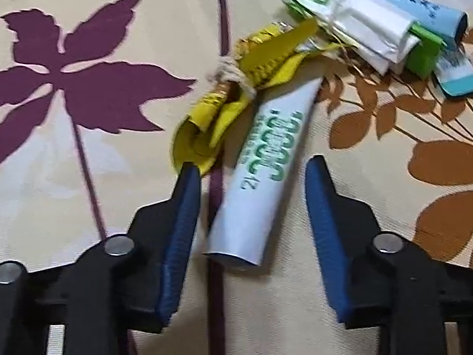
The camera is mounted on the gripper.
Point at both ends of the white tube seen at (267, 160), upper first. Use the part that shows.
(306, 54) and (225, 265)
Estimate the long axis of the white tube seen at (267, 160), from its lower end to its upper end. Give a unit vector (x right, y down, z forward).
x=0.34, y=-0.80, z=0.50
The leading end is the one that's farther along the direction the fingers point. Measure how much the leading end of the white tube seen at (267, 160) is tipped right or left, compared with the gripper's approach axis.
21° right
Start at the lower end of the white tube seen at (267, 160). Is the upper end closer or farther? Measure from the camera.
farther
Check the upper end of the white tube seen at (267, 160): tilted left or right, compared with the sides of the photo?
right
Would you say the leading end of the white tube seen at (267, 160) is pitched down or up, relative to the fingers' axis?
up
